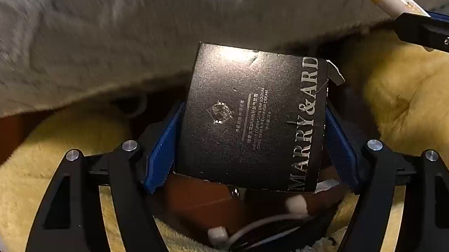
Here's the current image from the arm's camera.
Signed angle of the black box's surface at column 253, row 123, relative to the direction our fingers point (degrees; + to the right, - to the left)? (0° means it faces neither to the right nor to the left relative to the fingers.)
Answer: 1
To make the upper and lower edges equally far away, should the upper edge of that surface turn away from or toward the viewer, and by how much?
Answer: Turn it toward the viewer by 2°
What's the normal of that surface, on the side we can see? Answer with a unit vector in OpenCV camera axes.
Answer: x=-0.11, y=-0.03, z=-0.99
